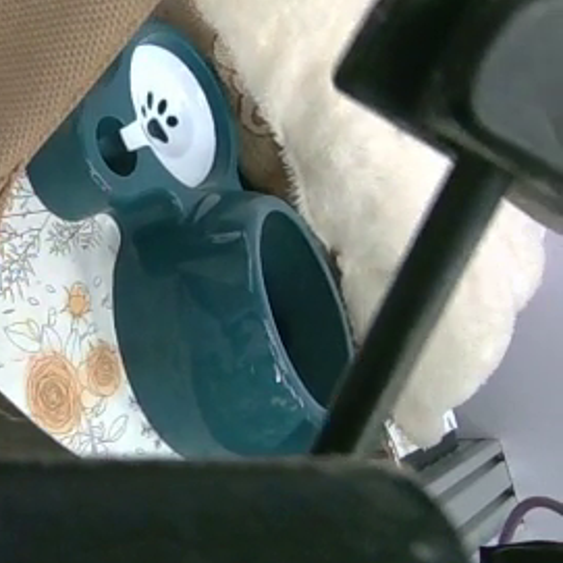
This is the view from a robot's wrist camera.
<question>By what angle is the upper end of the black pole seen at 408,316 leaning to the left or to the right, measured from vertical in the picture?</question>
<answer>27° right</answer>
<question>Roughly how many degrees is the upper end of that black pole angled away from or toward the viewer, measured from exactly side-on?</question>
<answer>5° toward</answer>
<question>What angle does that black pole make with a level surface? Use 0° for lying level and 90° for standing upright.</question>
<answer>34°</answer>
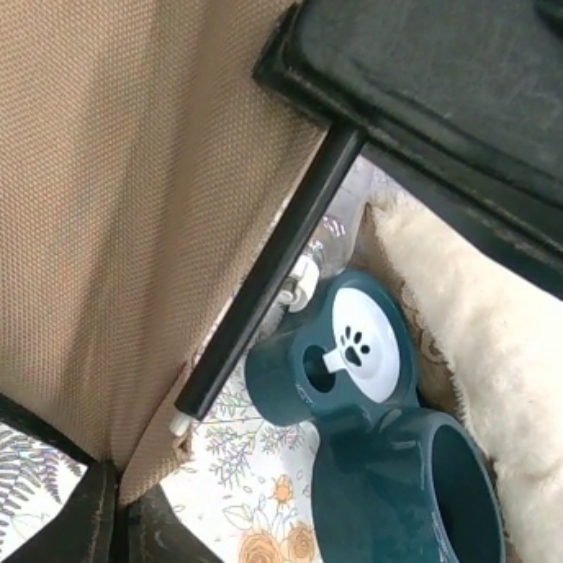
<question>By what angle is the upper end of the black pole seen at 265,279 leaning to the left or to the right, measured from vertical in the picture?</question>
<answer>30° right</answer>
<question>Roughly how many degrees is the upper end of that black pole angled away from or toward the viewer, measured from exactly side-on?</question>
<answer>0°</answer>
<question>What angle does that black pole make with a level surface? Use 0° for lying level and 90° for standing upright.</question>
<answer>42°</answer>
